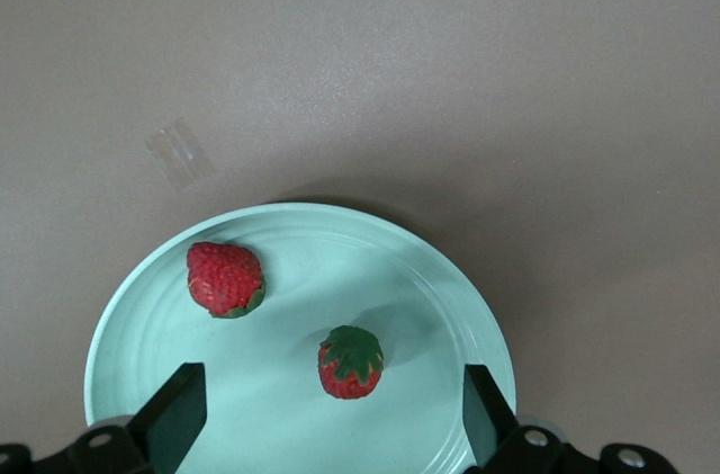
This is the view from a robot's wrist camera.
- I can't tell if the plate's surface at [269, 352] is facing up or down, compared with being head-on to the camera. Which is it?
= Down
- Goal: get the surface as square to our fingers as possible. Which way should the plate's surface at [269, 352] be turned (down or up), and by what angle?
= Turn it up by 6 degrees
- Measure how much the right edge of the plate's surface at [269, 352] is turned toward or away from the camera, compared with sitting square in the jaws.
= Toward by 1 degree
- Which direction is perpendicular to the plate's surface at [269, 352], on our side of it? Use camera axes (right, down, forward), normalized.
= x=-0.03, y=0.25, z=-0.97
